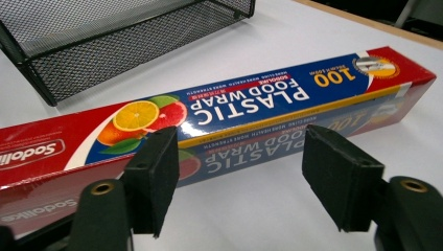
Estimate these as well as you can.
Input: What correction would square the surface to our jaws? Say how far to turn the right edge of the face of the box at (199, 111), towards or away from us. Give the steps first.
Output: Normal (right, down, forward): x=0.01, y=-0.63, z=-0.78
Line between the fingertips: x=1.00, y=0.01, z=0.01
Result: 0°
